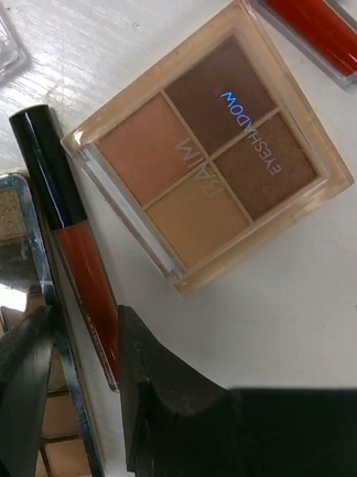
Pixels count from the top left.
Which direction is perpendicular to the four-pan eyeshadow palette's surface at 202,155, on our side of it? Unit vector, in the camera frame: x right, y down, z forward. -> [0.15, 0.23, -0.96]
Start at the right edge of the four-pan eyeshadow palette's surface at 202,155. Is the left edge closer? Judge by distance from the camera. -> yes
